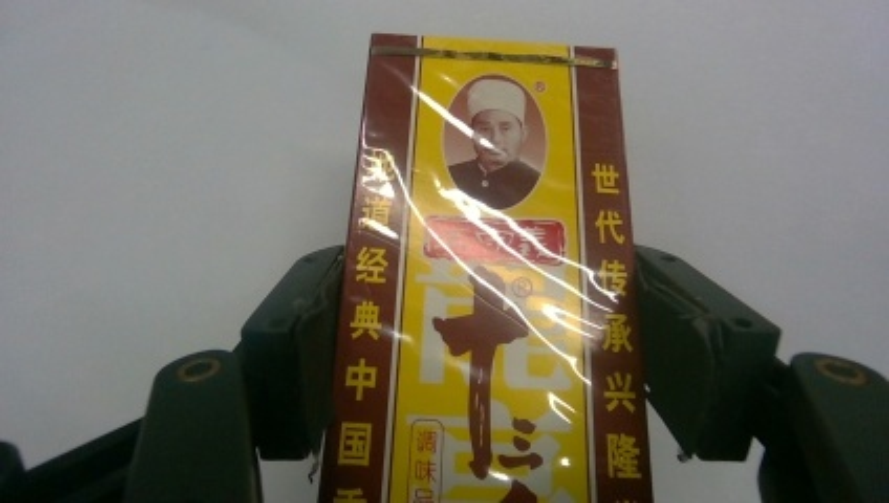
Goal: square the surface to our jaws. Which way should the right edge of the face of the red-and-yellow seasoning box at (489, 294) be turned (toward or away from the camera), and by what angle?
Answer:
0 degrees
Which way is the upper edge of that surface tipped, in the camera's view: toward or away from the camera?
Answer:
Away
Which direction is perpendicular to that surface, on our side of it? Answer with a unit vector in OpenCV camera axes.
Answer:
(0.02, -0.28, -0.96)
